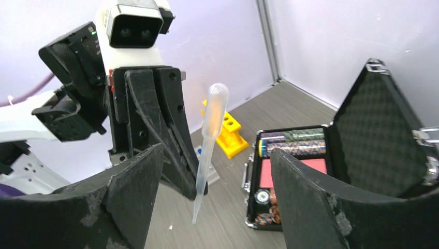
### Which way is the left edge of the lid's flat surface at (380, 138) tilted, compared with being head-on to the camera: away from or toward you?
Away from me.

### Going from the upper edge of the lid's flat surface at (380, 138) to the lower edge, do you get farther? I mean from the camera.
No.

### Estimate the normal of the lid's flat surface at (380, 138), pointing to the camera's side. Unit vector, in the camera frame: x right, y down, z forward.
[-0.98, -0.17, 0.11]

